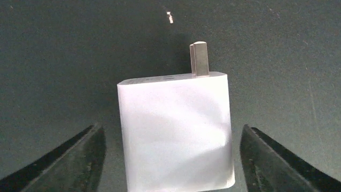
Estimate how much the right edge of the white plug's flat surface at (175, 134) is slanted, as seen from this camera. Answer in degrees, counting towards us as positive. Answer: -4
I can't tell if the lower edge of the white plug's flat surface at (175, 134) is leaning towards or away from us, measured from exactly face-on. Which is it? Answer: away
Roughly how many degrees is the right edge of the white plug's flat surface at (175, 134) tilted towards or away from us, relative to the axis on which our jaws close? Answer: away by 4°
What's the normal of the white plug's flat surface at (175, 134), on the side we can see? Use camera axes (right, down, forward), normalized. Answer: x=0.05, y=0.19, z=-0.98
